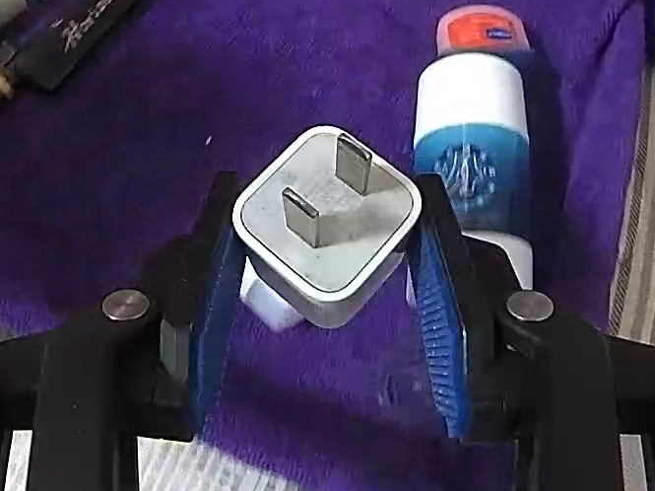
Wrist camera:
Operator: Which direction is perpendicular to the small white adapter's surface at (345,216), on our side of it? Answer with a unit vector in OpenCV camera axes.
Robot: (0.04, -0.26, -0.96)
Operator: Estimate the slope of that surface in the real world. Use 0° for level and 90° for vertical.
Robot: 6°.
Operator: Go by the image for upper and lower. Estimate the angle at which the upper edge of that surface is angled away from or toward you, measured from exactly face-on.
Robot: Away by 18°.
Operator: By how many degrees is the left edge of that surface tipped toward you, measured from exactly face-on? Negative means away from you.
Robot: 4
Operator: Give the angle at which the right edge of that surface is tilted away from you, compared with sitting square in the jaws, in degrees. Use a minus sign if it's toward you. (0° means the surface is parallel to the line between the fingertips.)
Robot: 2
